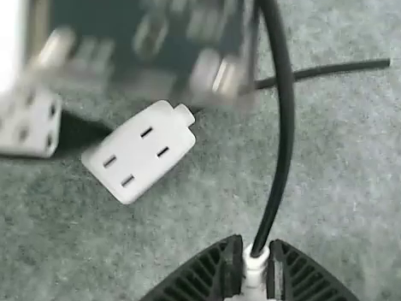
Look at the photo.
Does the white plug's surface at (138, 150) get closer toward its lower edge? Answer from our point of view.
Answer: yes
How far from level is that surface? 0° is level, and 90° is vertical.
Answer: 9°
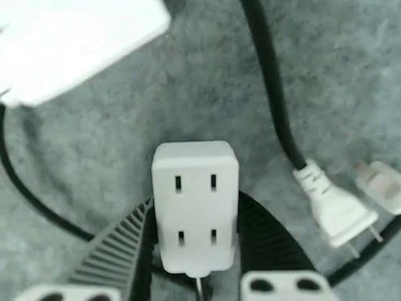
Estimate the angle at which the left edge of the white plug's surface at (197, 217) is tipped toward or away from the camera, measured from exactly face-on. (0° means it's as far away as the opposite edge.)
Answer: 2° toward
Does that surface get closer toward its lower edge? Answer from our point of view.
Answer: no
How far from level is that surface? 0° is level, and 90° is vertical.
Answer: 8°
